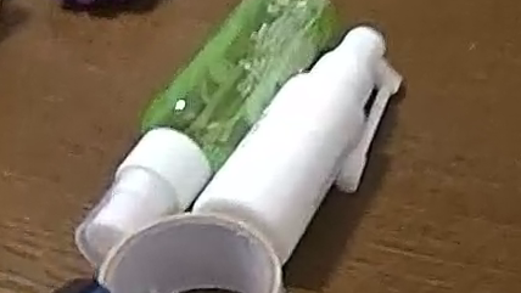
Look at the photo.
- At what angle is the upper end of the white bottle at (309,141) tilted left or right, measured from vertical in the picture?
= 39° right
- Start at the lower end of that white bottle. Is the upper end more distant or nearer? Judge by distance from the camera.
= more distant
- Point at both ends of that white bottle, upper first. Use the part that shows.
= (390,43) and (229,240)
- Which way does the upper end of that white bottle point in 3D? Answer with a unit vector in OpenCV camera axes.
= x=0.46, y=-0.52, z=0.72
